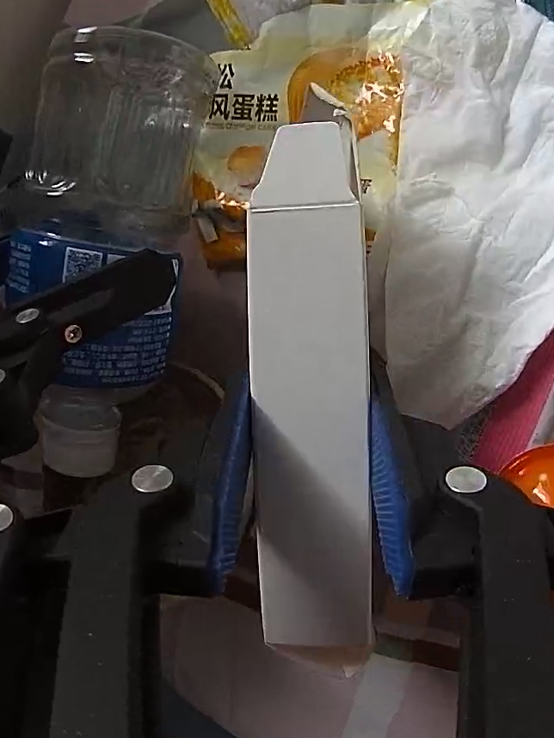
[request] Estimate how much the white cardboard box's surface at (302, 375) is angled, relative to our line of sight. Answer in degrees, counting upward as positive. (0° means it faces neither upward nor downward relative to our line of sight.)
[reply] -5
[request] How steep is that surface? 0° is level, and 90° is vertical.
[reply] 22 degrees
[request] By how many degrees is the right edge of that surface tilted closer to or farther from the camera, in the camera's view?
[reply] 6 degrees closer to the camera
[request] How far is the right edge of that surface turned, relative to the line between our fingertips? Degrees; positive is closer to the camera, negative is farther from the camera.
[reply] 6
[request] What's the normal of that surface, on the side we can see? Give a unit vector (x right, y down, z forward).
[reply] [-0.16, 0.07, -0.99]
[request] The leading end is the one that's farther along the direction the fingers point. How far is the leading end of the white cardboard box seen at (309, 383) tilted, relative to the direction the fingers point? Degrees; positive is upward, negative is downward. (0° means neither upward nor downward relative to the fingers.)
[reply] 66
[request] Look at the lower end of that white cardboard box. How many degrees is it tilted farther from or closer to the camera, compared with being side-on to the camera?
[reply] 7 degrees farther from the camera
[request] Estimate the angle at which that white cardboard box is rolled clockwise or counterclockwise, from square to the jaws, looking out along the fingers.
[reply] 2 degrees counterclockwise
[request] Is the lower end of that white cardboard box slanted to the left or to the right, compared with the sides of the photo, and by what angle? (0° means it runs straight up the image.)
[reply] 2 degrees to the right
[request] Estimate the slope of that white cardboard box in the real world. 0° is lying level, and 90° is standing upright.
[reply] 9 degrees
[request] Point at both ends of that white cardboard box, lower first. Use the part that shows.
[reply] (316, 649) and (302, 114)
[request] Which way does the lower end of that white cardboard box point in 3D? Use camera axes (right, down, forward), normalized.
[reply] [0.02, 1.00, 0.07]
